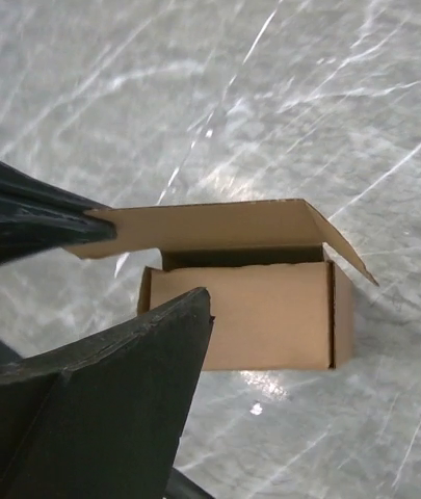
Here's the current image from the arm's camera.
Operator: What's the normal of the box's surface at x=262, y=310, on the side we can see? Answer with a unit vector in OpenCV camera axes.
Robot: [-0.41, -0.22, -0.88]
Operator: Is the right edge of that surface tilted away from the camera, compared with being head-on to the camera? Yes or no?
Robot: No.
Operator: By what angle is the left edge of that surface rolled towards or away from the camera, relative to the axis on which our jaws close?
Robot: 7° away.
